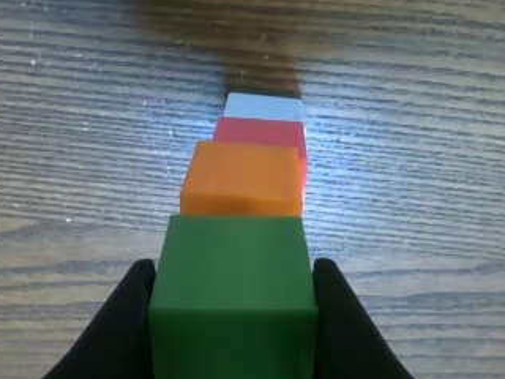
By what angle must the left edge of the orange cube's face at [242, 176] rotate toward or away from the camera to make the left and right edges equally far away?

turn it away from the camera by 5°

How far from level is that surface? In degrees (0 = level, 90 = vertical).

83°

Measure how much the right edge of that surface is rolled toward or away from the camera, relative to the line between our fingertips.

away by 1°

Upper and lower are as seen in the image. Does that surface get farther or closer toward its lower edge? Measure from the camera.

closer

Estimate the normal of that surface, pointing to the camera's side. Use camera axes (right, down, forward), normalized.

(0.06, -0.81, -0.59)

